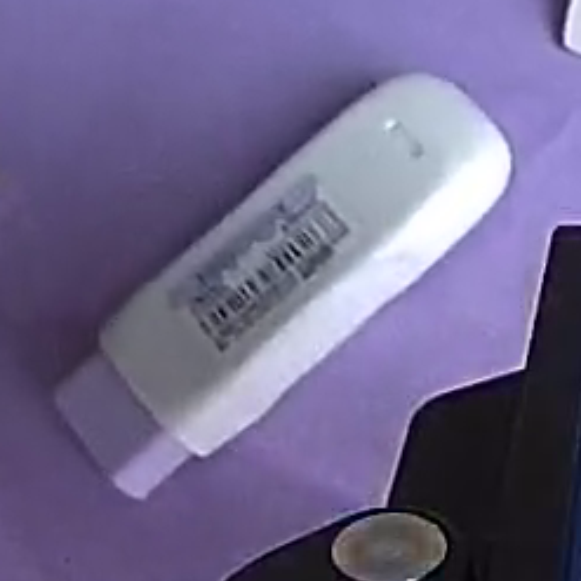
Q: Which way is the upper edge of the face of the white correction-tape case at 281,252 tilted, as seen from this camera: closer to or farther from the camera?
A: farther from the camera
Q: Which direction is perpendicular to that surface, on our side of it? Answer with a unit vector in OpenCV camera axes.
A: [-0.28, -0.29, -0.92]
